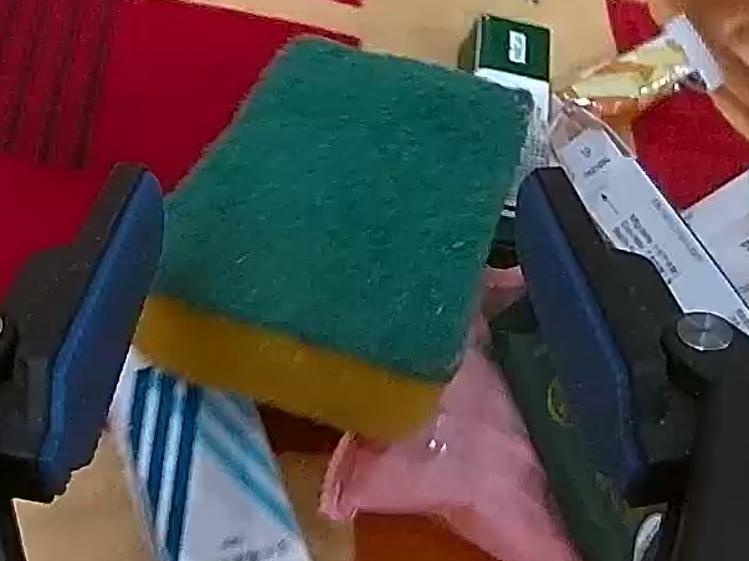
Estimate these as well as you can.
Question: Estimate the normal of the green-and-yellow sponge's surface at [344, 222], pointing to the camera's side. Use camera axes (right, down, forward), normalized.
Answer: (0.11, -0.64, -0.76)

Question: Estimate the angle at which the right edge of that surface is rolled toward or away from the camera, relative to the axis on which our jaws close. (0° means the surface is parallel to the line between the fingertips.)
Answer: away from the camera by 4 deg

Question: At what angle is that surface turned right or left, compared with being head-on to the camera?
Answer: right by 6 deg

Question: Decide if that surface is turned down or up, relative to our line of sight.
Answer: up

